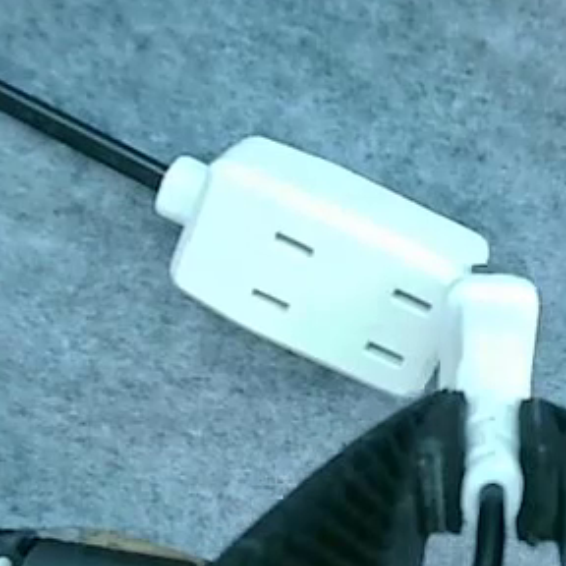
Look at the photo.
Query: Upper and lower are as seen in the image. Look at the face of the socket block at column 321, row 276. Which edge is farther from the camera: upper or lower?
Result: lower
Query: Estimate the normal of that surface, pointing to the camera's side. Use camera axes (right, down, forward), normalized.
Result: (-0.25, 0.40, -0.88)
